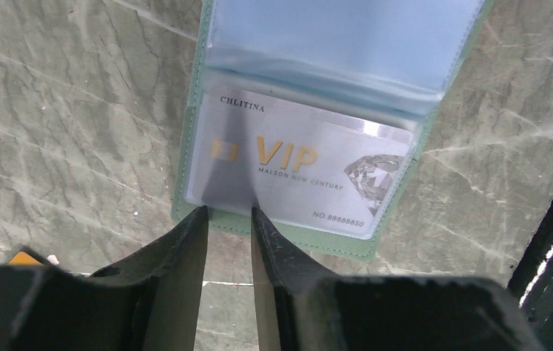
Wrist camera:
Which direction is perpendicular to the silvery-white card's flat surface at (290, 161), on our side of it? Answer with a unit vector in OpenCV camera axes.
x=0.05, y=0.44, z=-0.90
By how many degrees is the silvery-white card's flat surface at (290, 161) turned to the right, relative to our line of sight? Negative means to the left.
5
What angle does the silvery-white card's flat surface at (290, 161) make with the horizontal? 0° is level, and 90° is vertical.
2°
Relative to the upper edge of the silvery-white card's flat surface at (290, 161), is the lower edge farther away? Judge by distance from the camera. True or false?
true
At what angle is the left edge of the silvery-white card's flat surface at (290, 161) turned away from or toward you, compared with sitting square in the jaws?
2° away
